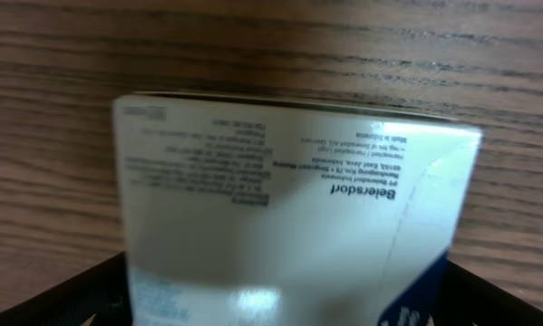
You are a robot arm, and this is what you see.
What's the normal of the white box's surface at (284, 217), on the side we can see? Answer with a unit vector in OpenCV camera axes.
(-0.11, 0.22, -0.97)
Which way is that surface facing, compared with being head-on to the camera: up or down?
down
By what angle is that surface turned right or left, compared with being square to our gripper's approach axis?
left by 4 deg
